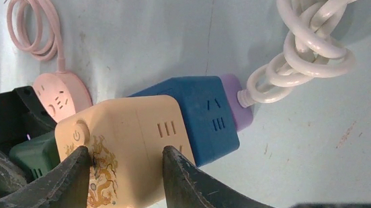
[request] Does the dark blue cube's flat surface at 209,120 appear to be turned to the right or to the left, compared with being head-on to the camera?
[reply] right
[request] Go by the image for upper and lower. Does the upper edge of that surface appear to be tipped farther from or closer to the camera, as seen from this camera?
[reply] farther
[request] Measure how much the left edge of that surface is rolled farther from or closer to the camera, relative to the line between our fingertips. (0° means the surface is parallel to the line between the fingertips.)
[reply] closer by 42 degrees
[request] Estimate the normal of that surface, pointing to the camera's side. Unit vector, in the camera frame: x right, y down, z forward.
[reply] (0.78, -0.25, -0.57)
